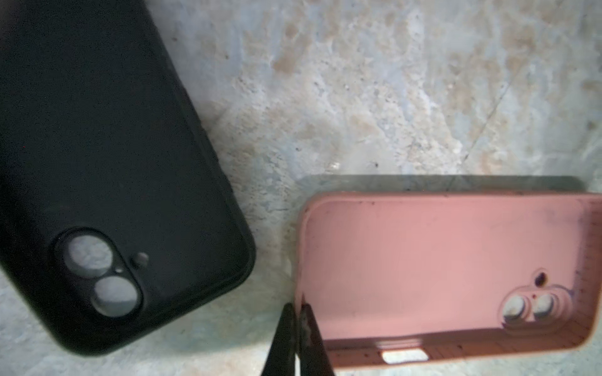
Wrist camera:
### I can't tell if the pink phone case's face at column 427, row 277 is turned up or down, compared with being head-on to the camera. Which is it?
down

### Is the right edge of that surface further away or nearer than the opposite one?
further away

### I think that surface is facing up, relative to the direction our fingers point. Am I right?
yep

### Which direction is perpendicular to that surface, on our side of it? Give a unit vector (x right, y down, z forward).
(0.12, 0.12, -0.98)

